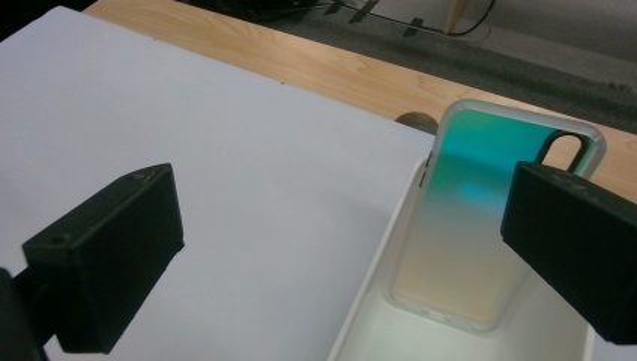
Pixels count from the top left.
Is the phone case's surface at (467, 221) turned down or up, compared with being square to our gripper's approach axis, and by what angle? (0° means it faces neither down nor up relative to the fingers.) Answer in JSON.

{"direction": "down", "degrees": 10}

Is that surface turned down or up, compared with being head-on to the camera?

Down.

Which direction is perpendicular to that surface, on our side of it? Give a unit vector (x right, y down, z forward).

(-0.35, 0.43, -0.83)

